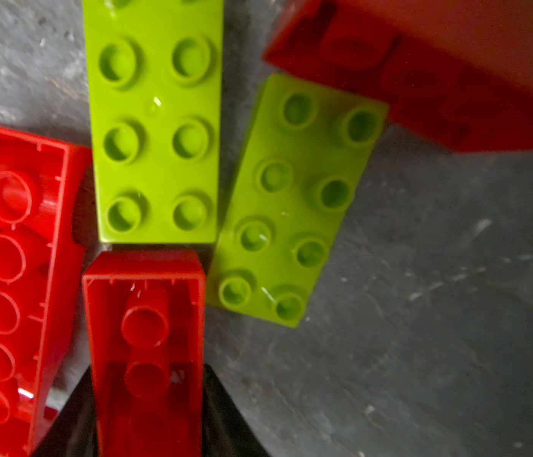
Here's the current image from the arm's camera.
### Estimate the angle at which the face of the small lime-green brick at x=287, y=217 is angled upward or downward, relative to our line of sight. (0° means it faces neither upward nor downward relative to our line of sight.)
12 degrees down

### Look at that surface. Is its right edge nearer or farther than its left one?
farther

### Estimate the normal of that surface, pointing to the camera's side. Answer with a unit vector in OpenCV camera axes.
[0.33, 0.23, -0.92]

